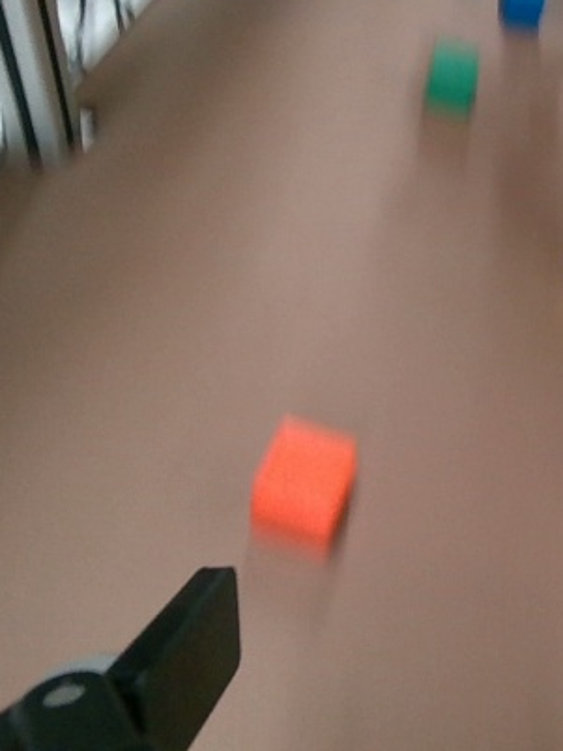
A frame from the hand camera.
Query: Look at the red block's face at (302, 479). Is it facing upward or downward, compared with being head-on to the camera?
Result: Up.
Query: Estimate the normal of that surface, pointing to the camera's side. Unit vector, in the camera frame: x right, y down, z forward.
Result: (0.05, -0.62, -0.79)
